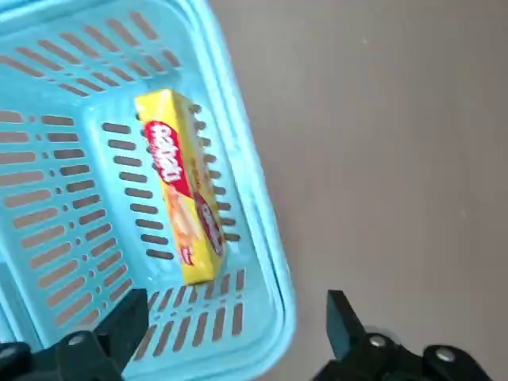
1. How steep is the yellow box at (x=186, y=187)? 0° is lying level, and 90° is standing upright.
1 degree
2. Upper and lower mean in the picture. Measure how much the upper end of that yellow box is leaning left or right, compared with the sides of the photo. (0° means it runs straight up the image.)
Left by 14 degrees
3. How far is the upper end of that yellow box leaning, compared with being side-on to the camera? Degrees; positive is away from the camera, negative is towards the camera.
-4
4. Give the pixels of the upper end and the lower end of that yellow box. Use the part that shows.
(x=161, y=90) and (x=210, y=279)
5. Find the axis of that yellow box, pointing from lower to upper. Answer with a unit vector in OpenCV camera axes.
x=-0.22, y=-0.97, z=-0.12
